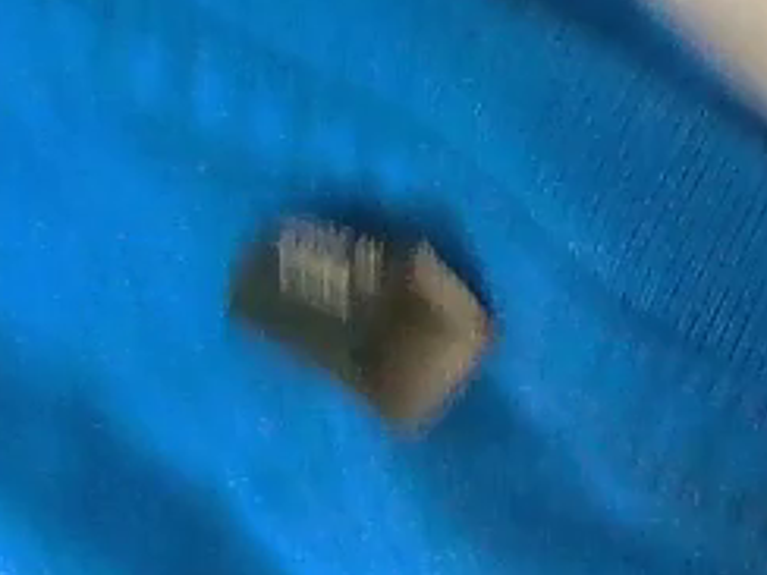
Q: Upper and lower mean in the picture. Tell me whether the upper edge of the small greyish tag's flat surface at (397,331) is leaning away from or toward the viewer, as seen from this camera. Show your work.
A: Normal (right, down, forward): (-0.56, 0.22, -0.80)
Result: Toward the viewer
